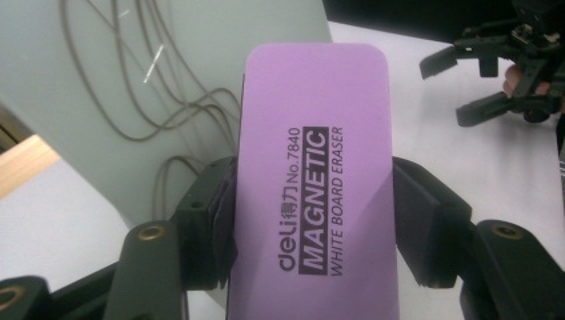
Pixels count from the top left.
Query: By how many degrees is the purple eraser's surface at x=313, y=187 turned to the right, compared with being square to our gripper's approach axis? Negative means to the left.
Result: -1
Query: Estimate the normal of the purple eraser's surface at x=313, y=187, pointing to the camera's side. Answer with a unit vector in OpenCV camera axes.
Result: [-0.02, -0.17, -0.99]
